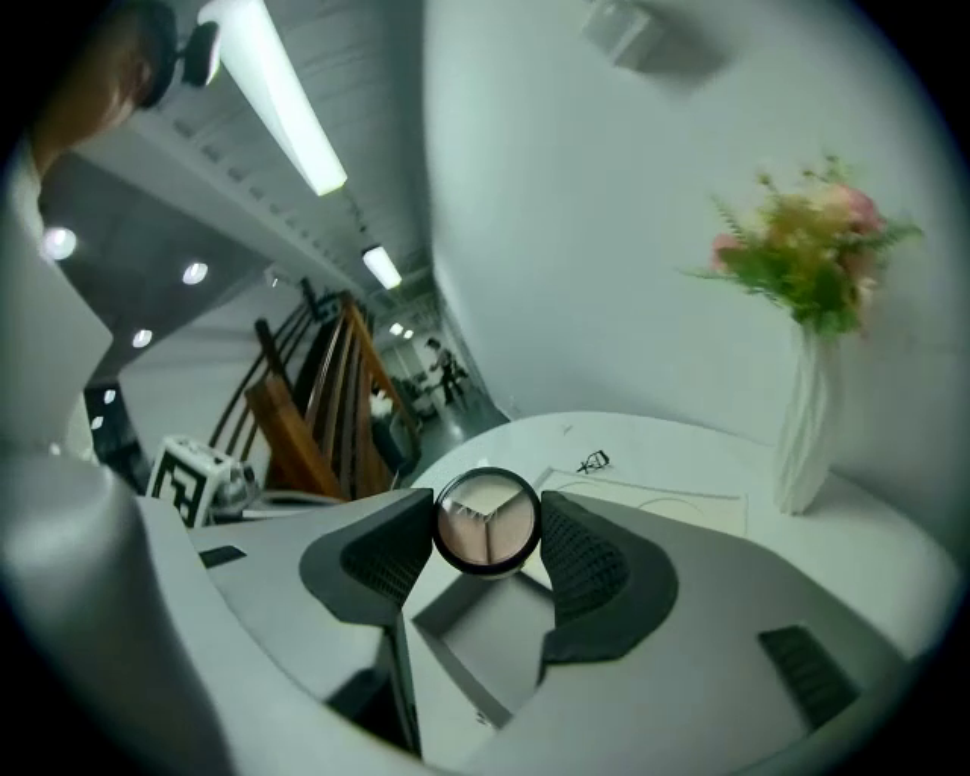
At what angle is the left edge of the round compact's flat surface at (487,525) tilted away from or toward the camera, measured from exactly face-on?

0 degrees.

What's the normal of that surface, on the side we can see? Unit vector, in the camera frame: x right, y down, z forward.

x=-0.01, y=-0.60, z=-0.80

